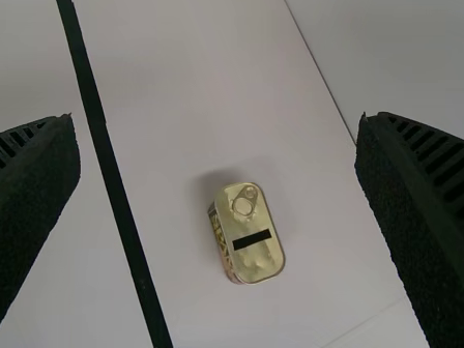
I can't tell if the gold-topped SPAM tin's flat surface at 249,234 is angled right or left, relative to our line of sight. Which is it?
Right

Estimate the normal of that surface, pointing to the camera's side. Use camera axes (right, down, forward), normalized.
x=0.23, y=-0.28, z=-0.93

